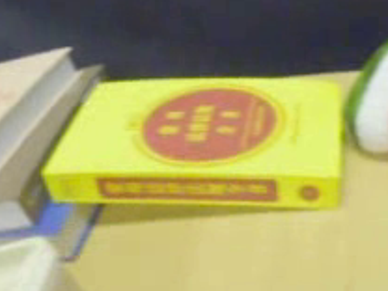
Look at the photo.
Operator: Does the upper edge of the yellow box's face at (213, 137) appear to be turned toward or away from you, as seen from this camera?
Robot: away
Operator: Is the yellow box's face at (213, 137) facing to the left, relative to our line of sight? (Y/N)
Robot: Y
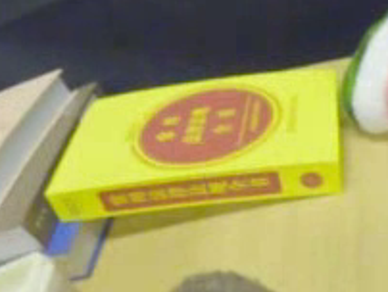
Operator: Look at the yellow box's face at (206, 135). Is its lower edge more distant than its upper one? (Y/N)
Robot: N
